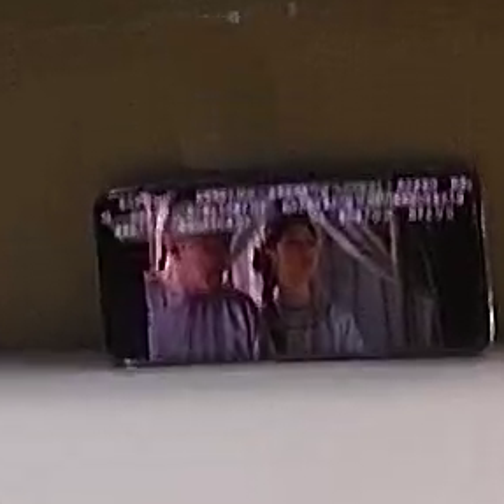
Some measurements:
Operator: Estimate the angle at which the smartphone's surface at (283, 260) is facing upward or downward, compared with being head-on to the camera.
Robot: Up by 1 deg.
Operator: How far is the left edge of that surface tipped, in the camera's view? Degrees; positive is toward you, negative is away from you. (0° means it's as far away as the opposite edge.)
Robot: -9
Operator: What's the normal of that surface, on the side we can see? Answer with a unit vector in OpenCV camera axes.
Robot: [-0.17, -0.02, -0.98]
